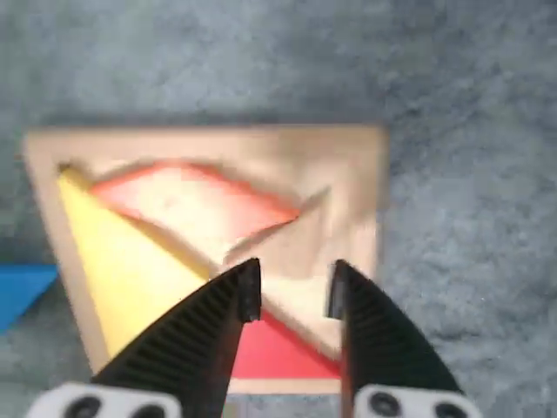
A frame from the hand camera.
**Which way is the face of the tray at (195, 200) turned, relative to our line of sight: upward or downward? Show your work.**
Normal (right, down, forward): [0.02, 0.40, -0.92]
Result: Downward.

